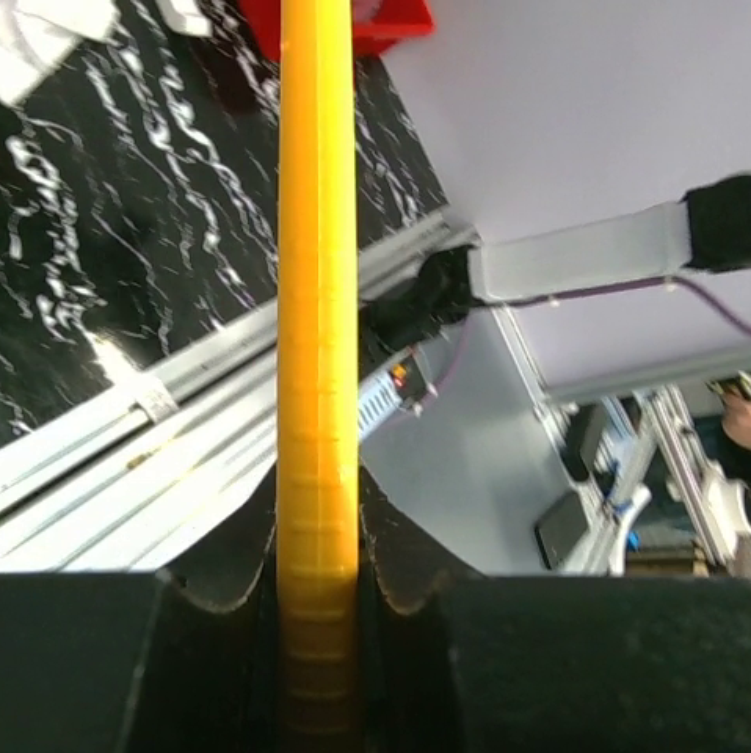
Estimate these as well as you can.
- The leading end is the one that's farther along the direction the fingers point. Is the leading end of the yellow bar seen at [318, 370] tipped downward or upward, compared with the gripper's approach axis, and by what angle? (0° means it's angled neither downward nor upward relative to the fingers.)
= Upward by 36°
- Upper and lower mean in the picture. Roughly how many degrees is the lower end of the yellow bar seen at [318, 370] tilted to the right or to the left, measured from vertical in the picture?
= 0°
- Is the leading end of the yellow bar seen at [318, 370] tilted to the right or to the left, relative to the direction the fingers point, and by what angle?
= To the left by 2°
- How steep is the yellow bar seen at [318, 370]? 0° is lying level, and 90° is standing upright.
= 8°
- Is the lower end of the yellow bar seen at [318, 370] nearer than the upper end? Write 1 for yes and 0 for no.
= 1
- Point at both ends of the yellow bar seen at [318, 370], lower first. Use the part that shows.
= [321, 733] and [315, 0]
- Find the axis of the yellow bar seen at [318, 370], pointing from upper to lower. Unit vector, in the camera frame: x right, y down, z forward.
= (0.02, 1.00, -0.09)
